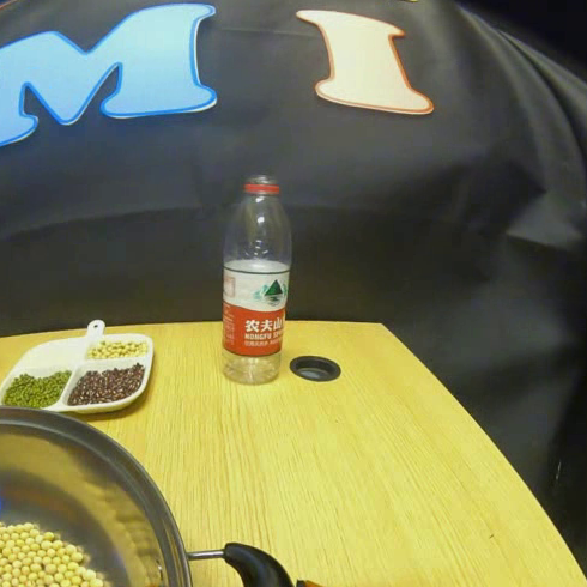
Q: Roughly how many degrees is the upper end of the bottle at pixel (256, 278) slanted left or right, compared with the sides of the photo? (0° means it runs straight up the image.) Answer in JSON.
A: {"direction": "right", "degrees": 2}
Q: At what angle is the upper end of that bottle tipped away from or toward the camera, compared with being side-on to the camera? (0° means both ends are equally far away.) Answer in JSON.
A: {"direction": "toward", "degrees": 6}
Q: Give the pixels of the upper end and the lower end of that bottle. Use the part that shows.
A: (259, 175) and (251, 383)
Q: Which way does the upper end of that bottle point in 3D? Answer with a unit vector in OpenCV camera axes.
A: [0.07, -0.99, -0.13]
